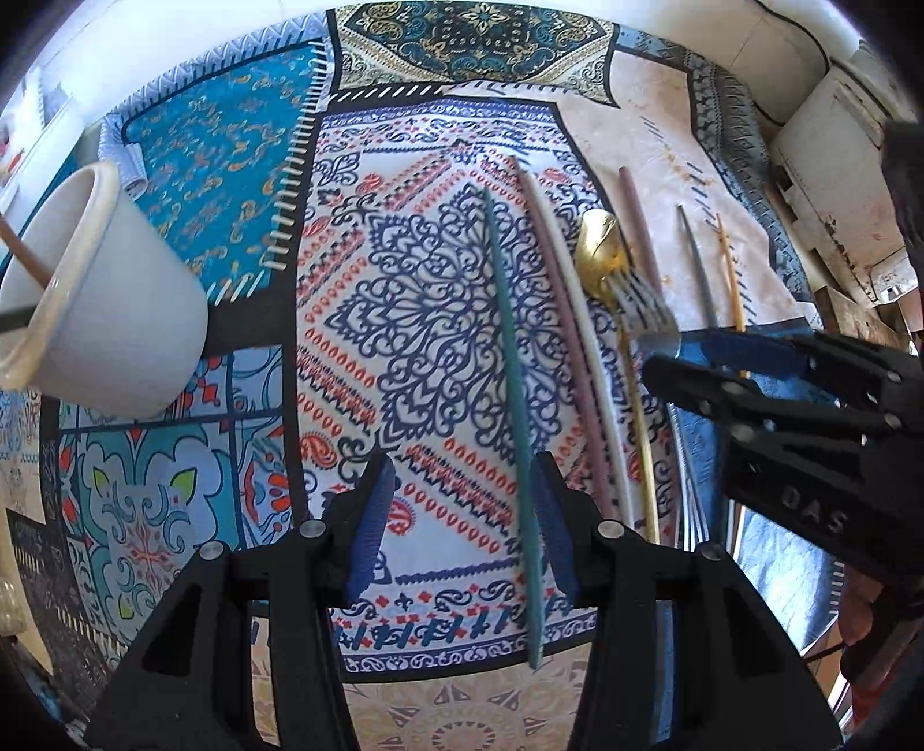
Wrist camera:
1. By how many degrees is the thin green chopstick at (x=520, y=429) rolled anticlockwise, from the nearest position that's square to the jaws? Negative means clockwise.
6
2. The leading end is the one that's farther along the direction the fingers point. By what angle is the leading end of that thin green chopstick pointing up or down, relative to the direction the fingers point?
60 deg up.
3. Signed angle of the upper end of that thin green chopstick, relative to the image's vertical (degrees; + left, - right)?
6
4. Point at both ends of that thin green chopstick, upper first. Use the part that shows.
(x=485, y=188) and (x=537, y=669)
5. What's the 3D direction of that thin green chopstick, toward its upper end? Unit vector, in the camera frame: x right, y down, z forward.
[-0.09, -0.97, 0.25]
